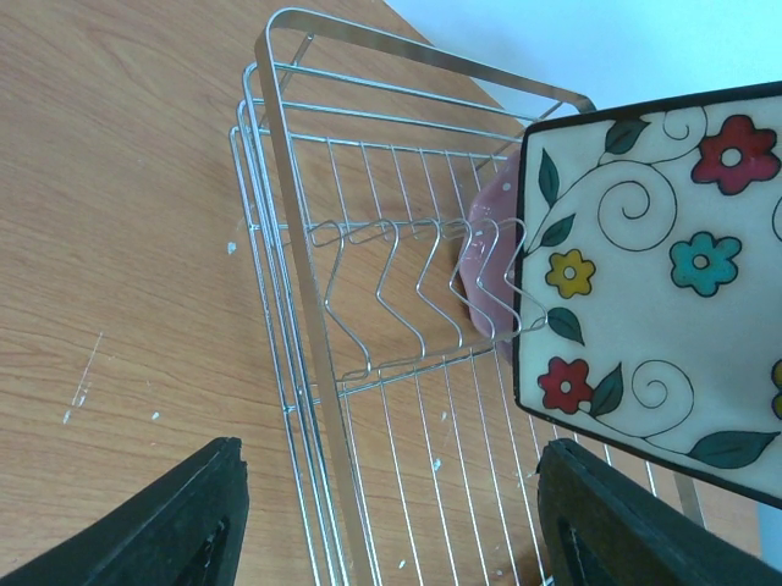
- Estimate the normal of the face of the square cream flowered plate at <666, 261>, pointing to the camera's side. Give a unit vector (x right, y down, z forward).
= (-0.74, 0.13, -0.65)
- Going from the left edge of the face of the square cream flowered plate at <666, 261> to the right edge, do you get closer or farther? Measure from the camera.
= closer
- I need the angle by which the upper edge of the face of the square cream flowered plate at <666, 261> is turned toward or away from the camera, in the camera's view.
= toward the camera by 5 degrees
